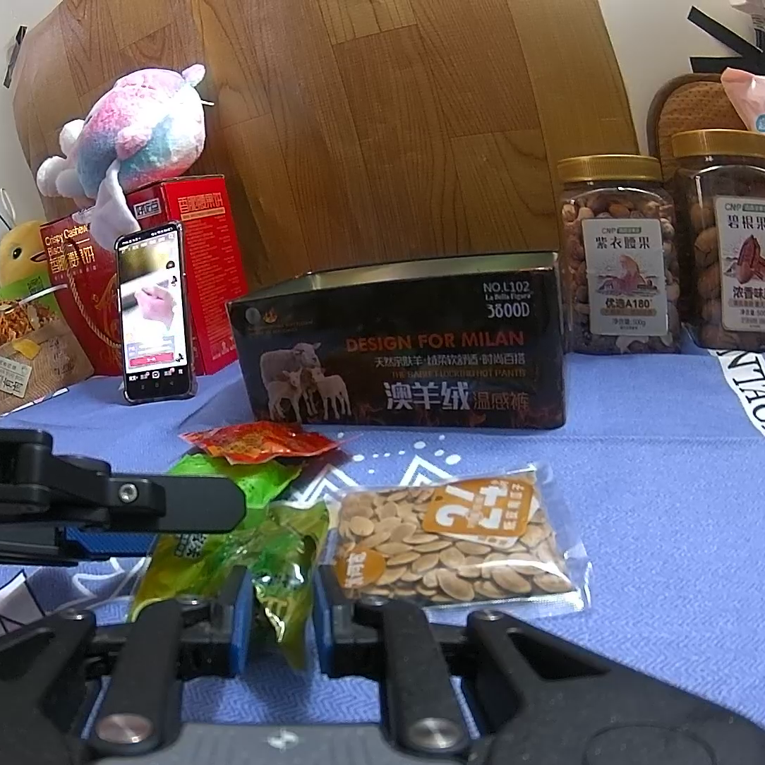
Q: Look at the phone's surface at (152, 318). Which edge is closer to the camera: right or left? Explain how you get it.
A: Normal (right, down, forward): (-0.17, -0.01, -0.99)
Result: right
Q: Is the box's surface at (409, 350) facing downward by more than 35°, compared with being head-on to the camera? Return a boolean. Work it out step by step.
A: Normal (right, down, forward): (-0.35, 0.34, -0.87)
Result: false
